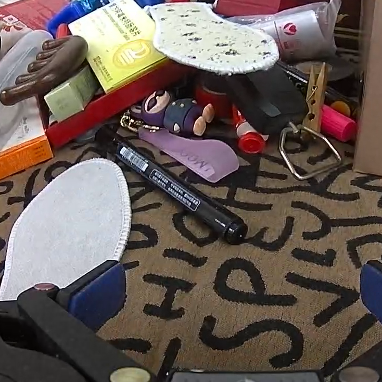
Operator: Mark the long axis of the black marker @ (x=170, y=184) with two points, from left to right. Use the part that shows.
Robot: (x=96, y=131) and (x=246, y=236)
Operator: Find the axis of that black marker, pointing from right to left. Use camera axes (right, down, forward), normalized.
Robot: [-0.65, -0.44, 0.62]
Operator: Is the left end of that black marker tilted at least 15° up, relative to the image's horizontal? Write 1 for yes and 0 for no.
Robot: 1
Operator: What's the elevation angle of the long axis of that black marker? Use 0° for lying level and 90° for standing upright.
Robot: 1°
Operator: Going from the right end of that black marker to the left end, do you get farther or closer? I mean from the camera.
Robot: Farther
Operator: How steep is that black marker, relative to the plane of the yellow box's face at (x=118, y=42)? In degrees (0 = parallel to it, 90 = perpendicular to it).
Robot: 11°
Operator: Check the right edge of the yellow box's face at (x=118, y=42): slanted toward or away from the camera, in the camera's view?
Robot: Toward the camera
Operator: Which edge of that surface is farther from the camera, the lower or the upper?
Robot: The upper edge
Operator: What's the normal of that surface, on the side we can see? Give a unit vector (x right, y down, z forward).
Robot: [-0.19, -0.49, -0.85]
